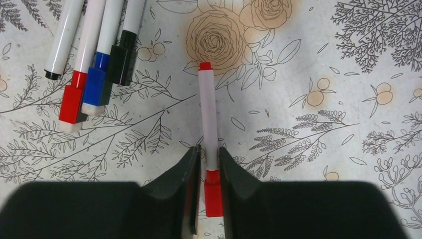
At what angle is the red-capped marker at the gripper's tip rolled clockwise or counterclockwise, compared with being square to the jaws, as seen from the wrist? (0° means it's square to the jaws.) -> Counterclockwise by 5°.
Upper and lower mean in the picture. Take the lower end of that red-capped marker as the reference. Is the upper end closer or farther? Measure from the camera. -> Closer.
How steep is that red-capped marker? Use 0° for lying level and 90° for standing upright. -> 4°.
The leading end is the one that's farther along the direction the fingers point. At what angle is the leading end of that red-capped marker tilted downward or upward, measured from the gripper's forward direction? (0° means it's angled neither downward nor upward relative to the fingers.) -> Upward by 46°.
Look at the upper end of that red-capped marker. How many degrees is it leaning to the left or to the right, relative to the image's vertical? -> To the left by 3°.
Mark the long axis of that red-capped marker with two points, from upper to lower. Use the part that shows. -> (206, 62) and (214, 216)
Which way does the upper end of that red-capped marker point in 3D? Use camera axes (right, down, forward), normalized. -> x=-0.06, y=-0.99, z=-0.09
